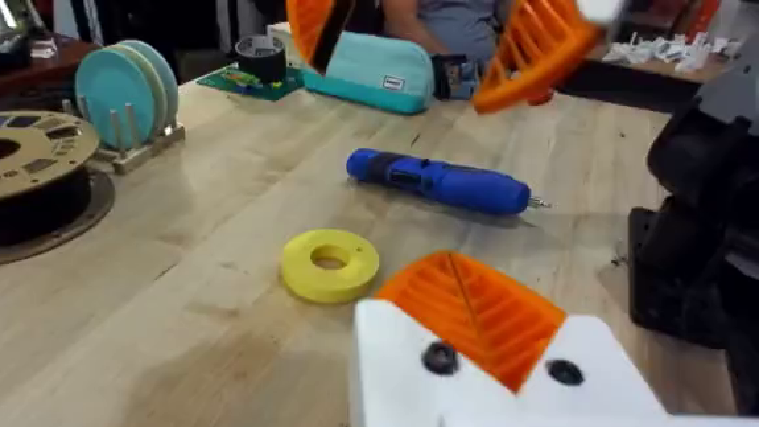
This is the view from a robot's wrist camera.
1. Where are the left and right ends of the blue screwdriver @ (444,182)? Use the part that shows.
(348,160) and (549,207)
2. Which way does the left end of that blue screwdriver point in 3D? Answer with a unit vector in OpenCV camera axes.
(-0.93, -0.25, 0.27)
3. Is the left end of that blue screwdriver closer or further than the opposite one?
further
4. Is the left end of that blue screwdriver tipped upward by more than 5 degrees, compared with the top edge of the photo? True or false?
true
